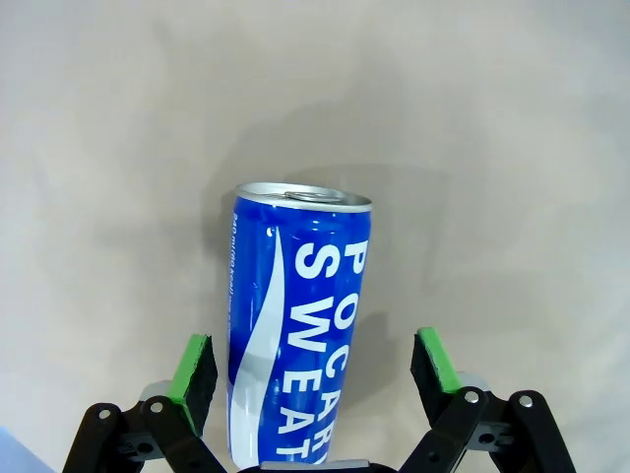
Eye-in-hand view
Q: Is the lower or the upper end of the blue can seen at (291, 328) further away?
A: The lower end
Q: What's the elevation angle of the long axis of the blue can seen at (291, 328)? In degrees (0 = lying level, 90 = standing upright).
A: 1°
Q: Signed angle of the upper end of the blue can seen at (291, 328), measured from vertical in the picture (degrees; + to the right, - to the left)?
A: 3
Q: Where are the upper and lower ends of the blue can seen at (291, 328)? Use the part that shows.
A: (298, 184) and (285, 472)
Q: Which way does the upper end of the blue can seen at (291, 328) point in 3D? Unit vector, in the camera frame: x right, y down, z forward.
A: x=0.07, y=-0.97, z=-0.24
